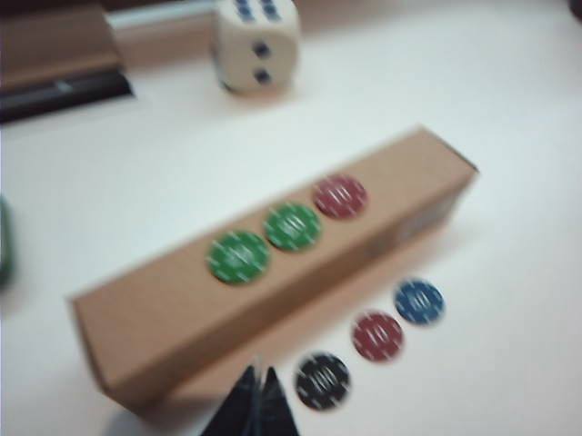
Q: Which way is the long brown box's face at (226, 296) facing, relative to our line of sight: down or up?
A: up
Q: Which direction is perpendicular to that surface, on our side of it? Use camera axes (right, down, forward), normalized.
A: (0.05, -0.58, -0.81)
